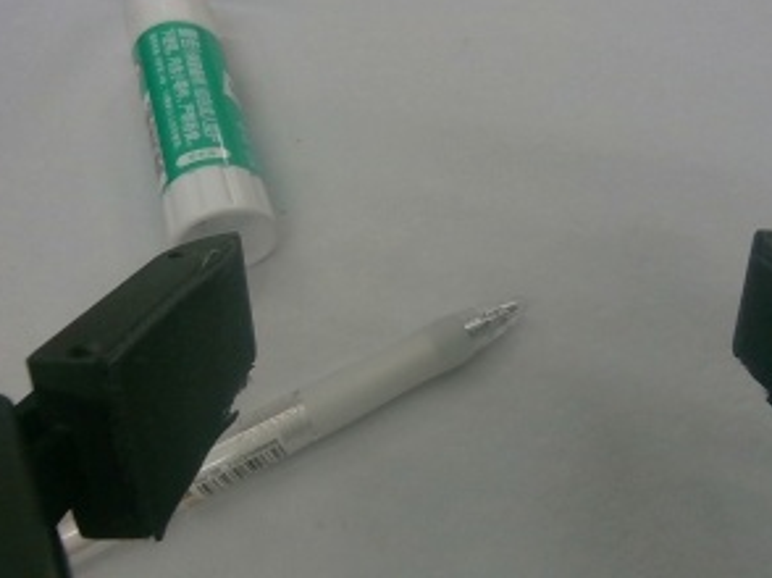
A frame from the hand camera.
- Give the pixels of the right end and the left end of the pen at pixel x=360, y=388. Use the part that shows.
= x=521, y=304 and x=173, y=485
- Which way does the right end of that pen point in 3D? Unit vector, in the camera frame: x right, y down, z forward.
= (0.89, -0.44, 0.05)
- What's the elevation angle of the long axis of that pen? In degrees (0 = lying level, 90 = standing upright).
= 1°
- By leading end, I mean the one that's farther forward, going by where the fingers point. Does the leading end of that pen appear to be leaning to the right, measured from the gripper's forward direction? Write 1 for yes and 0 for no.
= 1
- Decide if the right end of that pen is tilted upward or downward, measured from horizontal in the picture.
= up
